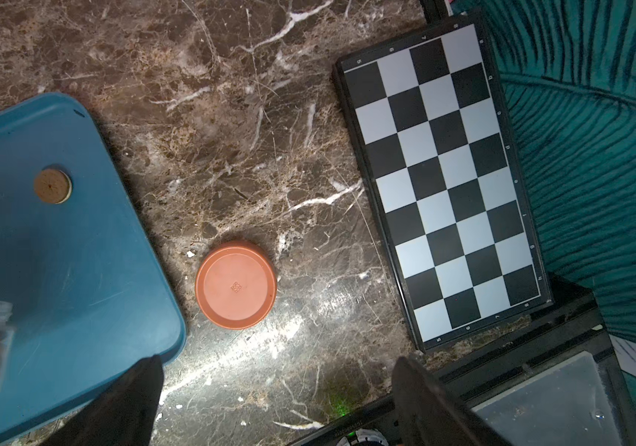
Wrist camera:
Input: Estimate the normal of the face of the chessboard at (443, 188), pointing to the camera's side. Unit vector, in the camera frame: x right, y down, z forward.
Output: x=0.20, y=0.05, z=-0.98
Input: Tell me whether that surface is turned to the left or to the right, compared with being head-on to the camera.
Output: Right.
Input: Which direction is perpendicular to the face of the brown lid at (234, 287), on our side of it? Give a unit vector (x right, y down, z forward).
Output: x=0.19, y=0.05, z=-0.98
